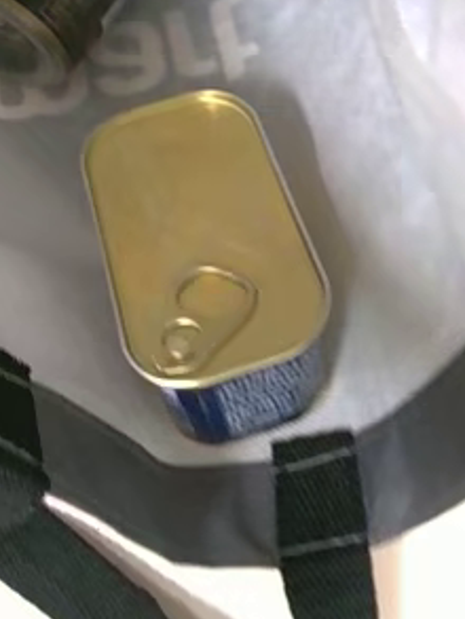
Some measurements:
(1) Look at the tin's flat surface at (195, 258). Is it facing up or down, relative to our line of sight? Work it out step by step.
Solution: Normal (right, down, forward): [-0.08, -0.44, -0.90]
Result: up
